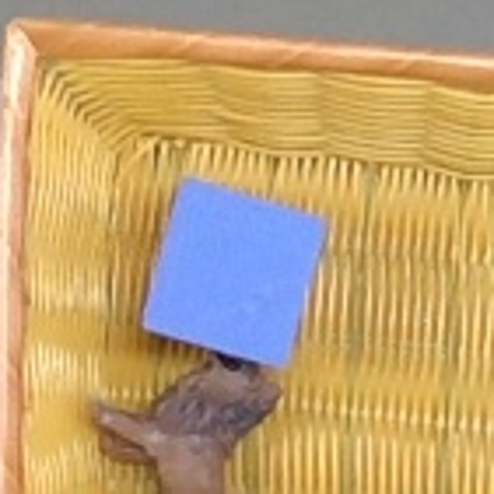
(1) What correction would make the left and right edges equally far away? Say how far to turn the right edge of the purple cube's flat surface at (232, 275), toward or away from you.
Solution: turn it 4° away from me
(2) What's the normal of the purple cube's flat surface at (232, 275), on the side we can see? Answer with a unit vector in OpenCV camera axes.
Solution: (-0.05, -0.01, -1.00)
